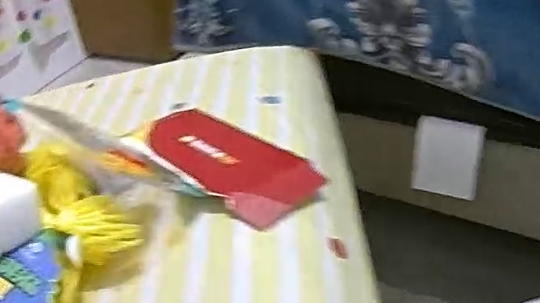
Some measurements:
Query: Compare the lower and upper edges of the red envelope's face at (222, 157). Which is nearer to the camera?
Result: the lower edge
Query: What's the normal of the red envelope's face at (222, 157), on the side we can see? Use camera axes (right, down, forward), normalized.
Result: x=0.01, y=-0.85, z=-0.52
